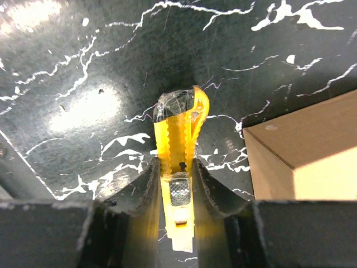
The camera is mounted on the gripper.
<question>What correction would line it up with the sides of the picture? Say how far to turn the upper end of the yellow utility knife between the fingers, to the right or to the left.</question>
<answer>0 degrees</answer>
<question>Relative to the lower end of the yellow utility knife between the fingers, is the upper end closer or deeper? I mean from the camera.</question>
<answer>Closer</answer>
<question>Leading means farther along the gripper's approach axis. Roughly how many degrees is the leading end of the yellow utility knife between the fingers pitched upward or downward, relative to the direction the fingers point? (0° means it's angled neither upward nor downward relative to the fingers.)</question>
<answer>Upward by 69 degrees</answer>
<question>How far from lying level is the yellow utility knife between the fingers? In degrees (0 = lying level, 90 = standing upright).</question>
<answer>5 degrees</answer>
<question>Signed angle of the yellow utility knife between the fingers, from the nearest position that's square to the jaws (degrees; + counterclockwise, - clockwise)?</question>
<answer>-1</answer>
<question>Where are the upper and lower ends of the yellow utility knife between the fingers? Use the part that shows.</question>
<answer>[178, 85] and [177, 251]</answer>
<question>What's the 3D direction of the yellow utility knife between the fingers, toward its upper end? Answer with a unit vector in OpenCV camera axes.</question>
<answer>[0.00, -0.89, -0.47]</answer>
